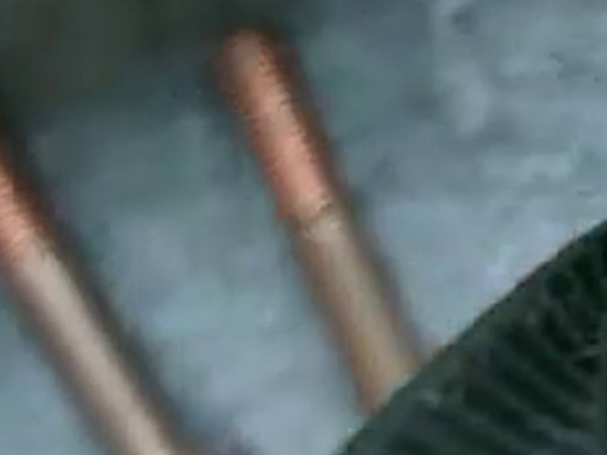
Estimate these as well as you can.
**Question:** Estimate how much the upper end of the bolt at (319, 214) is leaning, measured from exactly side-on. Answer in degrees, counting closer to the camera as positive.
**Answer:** -4

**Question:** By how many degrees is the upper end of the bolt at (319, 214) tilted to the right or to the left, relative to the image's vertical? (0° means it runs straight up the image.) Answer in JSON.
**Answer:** {"direction": "left", "degrees": 24}

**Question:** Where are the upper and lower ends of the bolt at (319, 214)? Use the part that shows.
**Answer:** (237, 32) and (400, 396)

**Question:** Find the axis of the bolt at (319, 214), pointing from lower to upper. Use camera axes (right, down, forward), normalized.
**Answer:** [-0.40, -0.91, 0.06]

